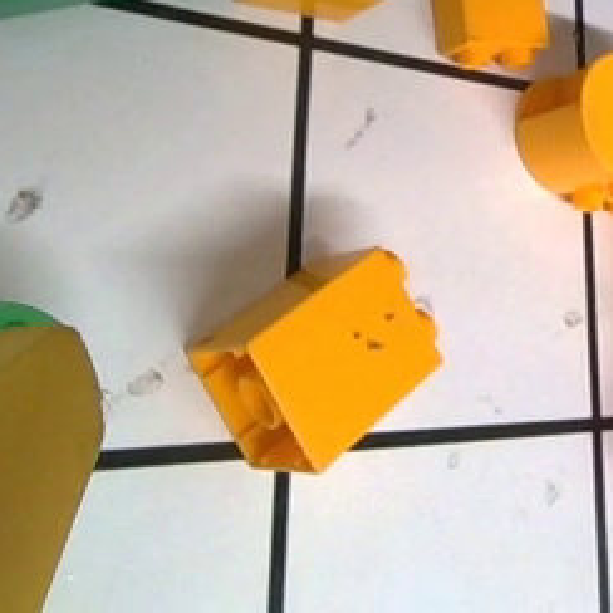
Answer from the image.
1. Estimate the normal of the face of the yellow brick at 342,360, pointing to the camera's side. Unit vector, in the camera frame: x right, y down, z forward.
(0.46, -0.07, -0.89)
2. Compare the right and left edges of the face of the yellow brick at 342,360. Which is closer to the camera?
Left
